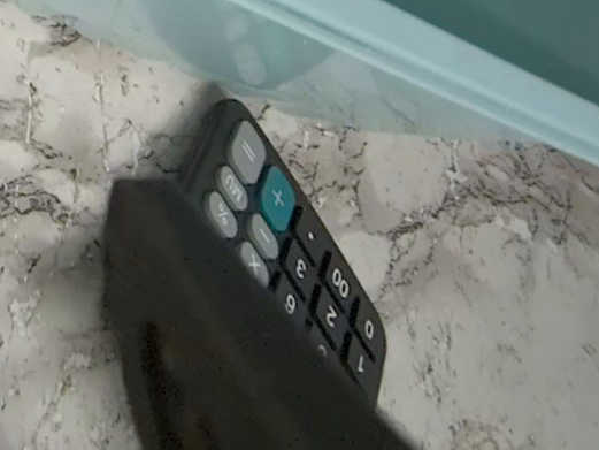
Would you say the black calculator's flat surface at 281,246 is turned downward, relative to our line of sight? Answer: No.
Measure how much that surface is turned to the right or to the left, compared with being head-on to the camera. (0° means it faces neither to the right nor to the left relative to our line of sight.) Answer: Right by 55 degrees.
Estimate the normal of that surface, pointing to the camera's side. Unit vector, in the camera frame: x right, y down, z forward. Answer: (0.83, -0.11, -0.55)
